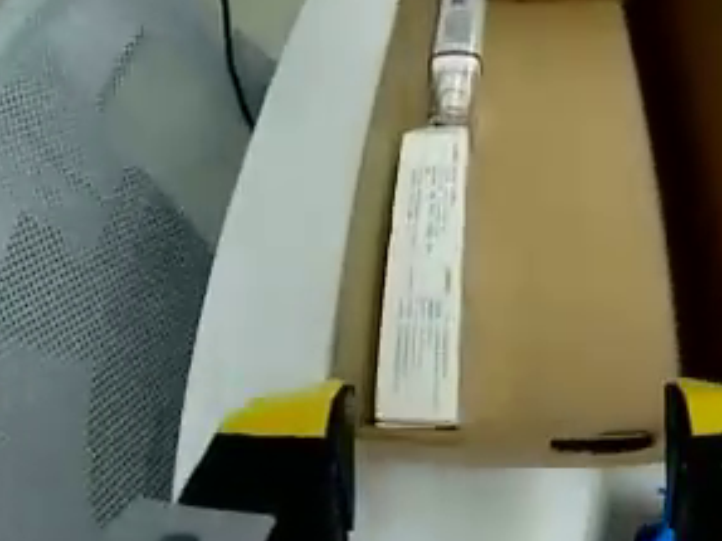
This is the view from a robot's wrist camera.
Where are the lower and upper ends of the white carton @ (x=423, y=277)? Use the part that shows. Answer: (x=415, y=426) and (x=436, y=127)
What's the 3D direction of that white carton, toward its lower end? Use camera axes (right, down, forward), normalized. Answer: x=-0.13, y=0.92, z=-0.36
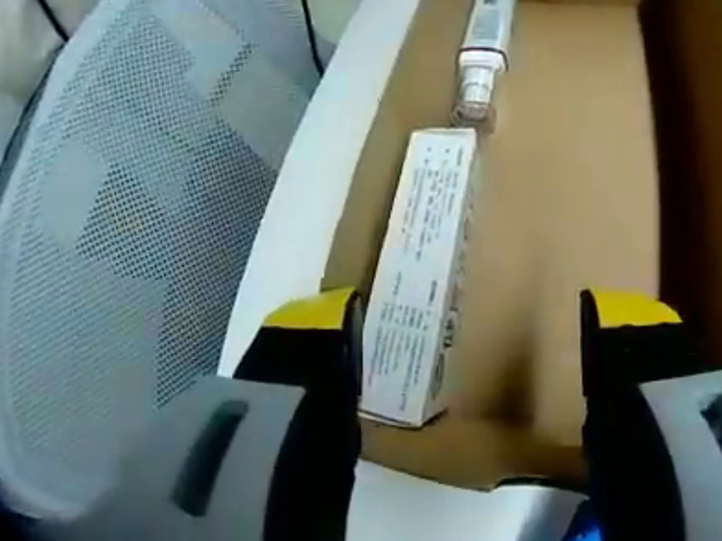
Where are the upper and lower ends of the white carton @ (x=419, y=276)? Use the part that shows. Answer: (x=450, y=125) and (x=390, y=424)
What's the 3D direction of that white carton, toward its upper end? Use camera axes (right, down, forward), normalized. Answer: x=0.25, y=-0.96, z=0.12
